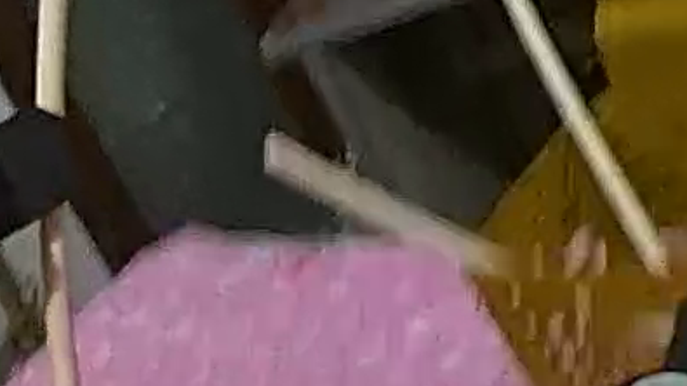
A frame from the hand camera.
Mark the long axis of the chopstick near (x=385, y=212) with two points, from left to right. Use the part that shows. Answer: (x=261, y=151) and (x=512, y=267)
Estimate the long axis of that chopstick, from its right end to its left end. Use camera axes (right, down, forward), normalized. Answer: (-0.89, -0.39, -0.23)
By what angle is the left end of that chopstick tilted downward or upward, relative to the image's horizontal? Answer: Up by 25°.
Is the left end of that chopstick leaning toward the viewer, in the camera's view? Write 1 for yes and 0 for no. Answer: 1
